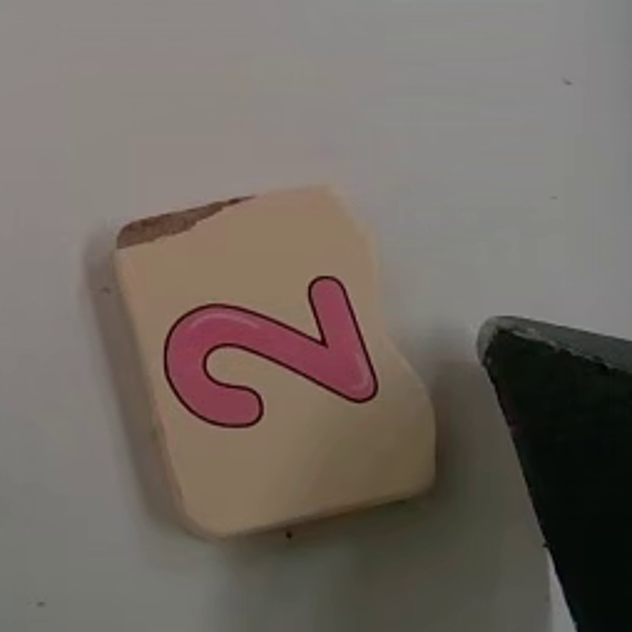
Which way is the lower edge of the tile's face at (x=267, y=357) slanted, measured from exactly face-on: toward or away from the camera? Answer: Toward the camera.
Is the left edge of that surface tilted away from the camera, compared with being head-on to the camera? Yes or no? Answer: No.
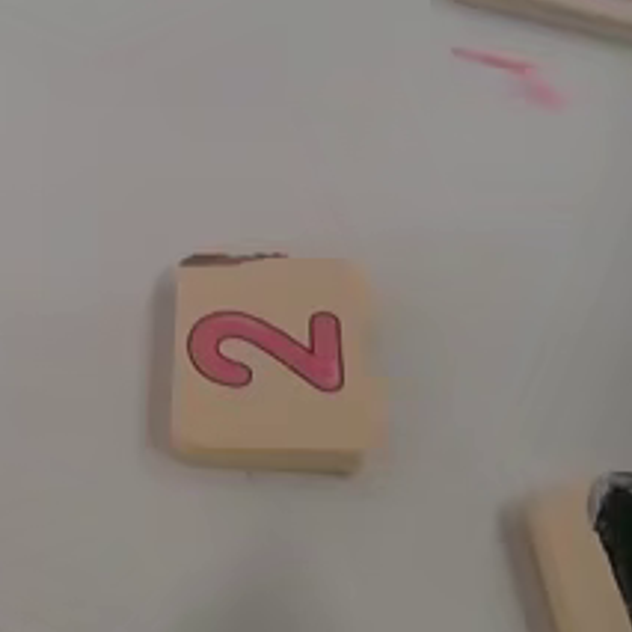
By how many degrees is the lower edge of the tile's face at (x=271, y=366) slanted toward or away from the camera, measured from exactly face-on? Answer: 40° toward the camera.
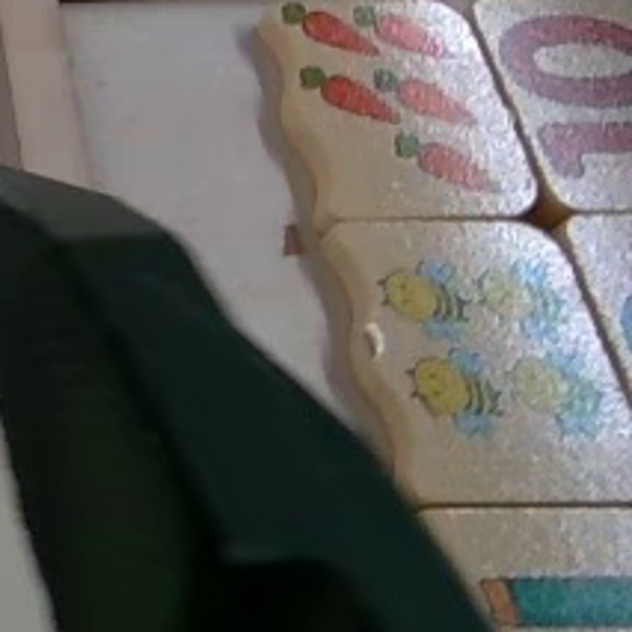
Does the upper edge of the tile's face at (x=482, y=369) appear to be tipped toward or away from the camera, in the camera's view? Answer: Away from the camera.
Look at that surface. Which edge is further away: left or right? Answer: The right edge.
